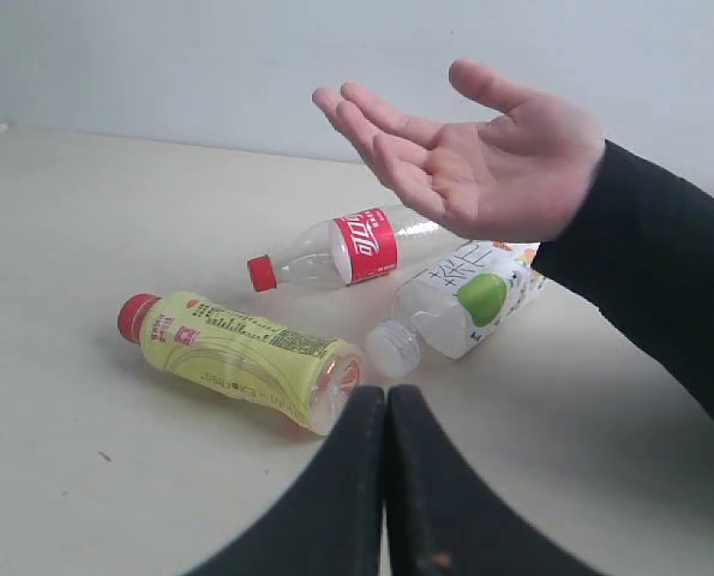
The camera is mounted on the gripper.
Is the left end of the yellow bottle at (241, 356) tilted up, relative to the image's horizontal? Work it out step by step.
Ends: left (121, 310); right (353, 400)
Result: yes
